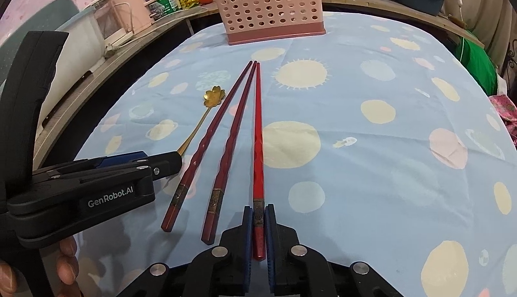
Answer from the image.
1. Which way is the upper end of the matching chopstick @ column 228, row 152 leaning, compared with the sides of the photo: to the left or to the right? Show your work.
Ends: upper column 256, row 61; lower column 205, row 244
Result: Right.
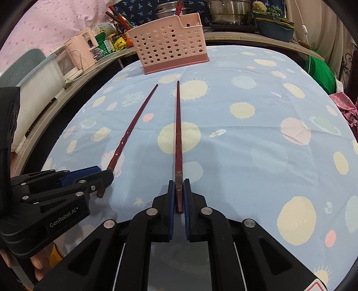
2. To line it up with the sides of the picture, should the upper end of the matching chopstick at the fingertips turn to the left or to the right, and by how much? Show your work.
Ends: upper column 178, row 80; lower column 179, row 214
Result: Turn it right by 1 degree.
